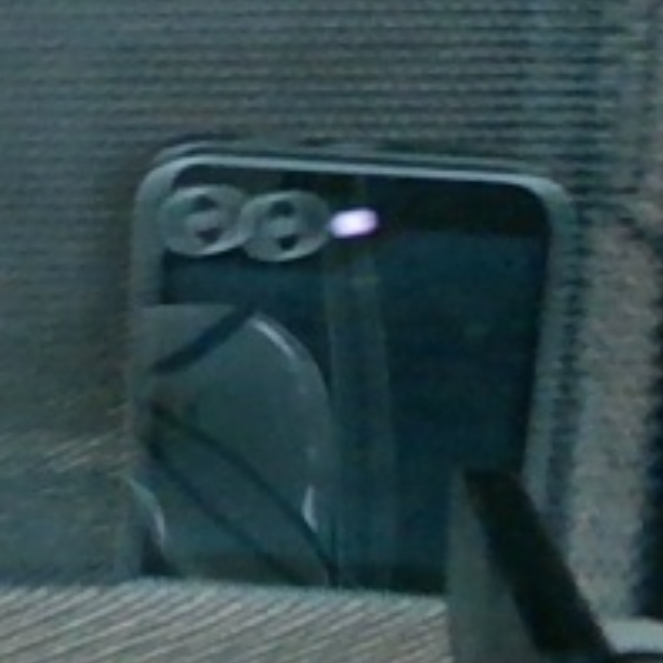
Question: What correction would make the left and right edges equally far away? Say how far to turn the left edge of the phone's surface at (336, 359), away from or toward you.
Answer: turn it away from me by 5°

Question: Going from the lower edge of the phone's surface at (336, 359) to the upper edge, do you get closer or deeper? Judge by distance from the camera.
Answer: closer

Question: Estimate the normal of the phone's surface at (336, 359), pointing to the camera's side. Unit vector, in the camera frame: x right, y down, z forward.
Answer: (0.08, 0.45, -0.89)

